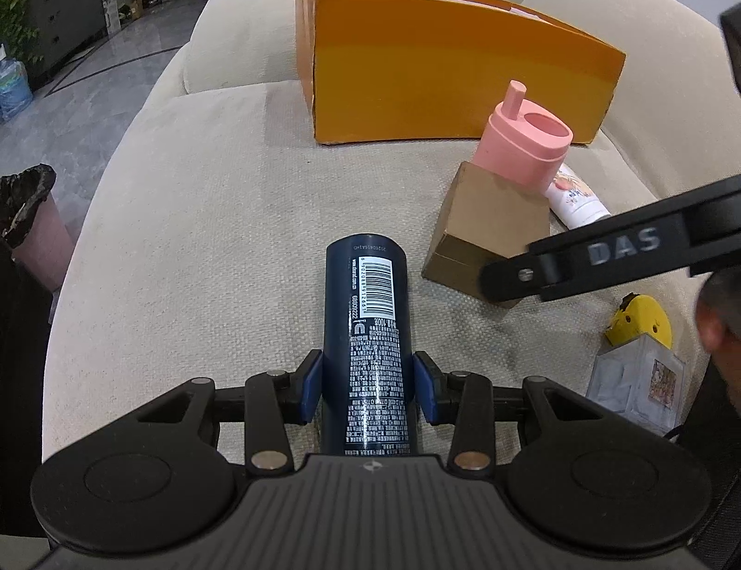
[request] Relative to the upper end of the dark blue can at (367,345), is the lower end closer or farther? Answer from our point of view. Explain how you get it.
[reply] Ends: lower (370,456); upper (365,233)
Axis, upper to lower (right, down, forward): [0.02, 0.88, -0.48]
Result: closer
